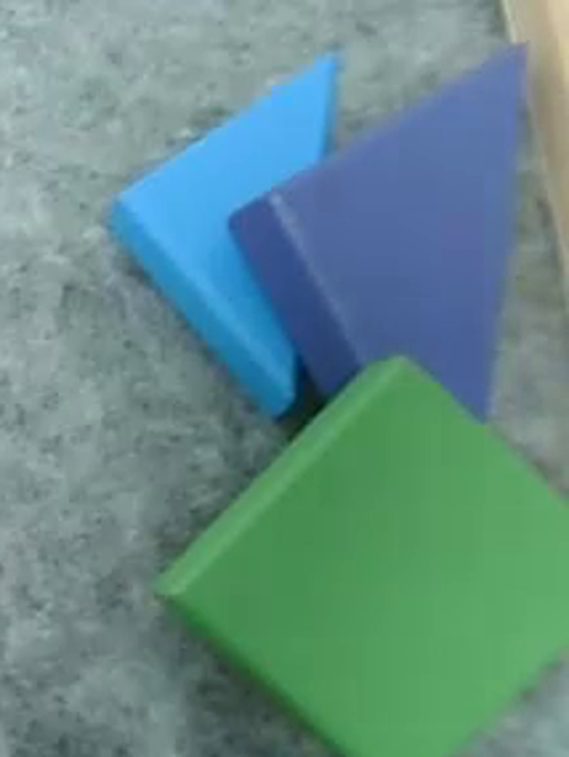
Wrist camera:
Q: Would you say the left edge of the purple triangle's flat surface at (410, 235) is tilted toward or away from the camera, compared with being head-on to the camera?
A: toward
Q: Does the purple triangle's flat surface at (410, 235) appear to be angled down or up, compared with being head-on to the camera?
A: up
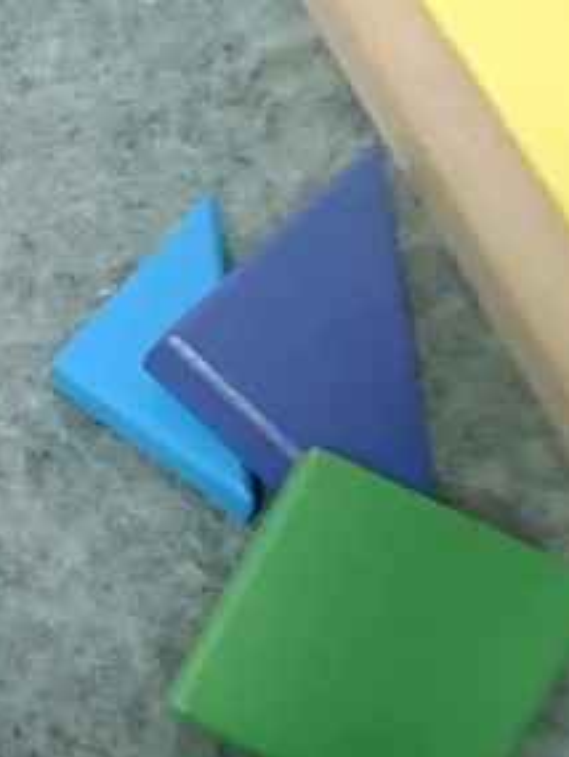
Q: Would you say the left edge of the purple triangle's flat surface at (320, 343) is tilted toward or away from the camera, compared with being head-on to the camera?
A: toward
